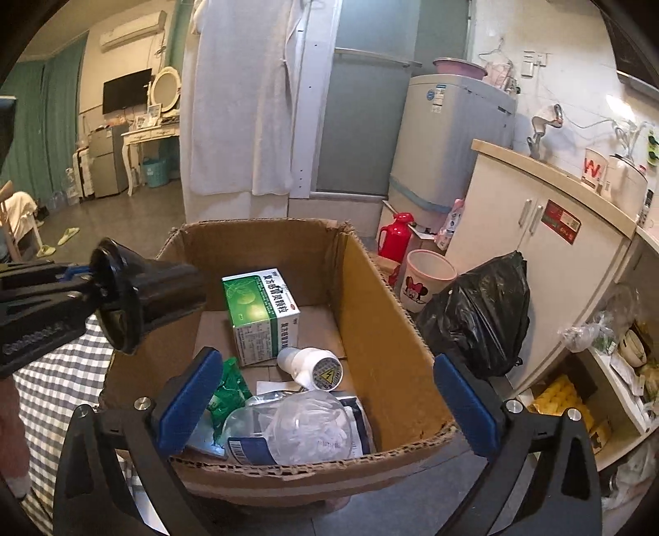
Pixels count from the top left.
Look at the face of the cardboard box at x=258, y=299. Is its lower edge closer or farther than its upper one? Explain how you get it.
Normal (right, down, forward): x=0.12, y=-0.81, z=-0.57
Result: Closer.
